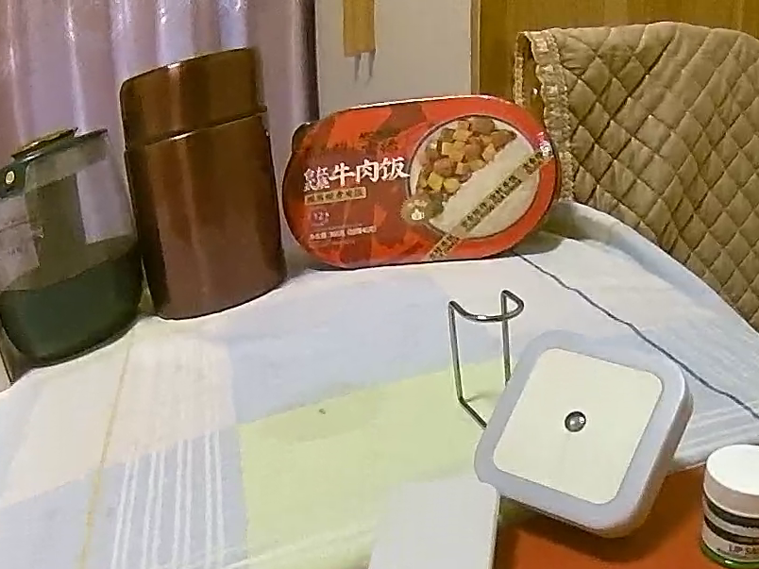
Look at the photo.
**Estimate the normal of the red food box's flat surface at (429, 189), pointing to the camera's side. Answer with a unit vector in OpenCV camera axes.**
(-0.22, 0.04, -0.97)

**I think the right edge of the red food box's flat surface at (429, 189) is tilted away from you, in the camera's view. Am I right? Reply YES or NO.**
NO

